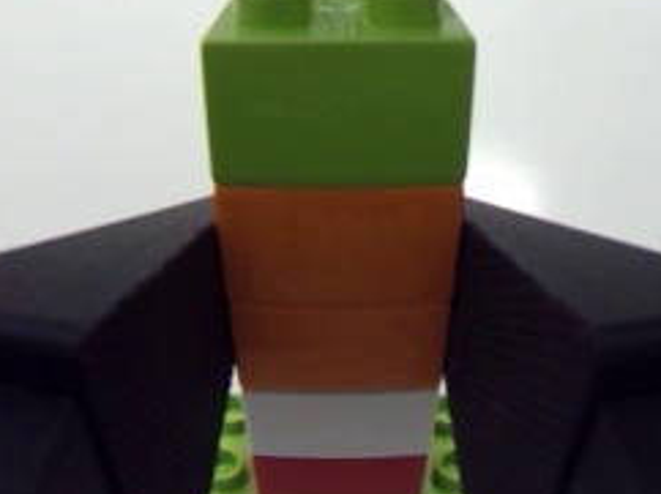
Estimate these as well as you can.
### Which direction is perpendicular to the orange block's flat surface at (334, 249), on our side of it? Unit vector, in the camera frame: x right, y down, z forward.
x=0.00, y=0.60, z=-0.80

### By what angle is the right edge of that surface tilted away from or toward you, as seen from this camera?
0 deg.

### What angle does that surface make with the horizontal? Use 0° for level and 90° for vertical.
63 deg.

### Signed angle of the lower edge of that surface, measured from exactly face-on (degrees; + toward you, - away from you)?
-37

